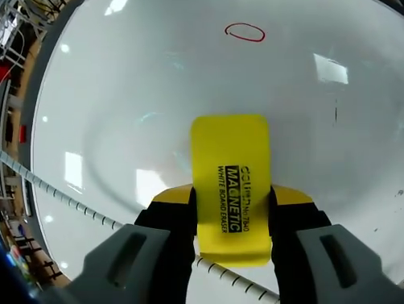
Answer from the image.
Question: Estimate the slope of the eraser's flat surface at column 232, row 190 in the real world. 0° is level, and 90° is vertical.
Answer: 1°

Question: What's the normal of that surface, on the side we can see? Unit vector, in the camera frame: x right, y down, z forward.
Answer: [-0.19, -0.01, -0.98]

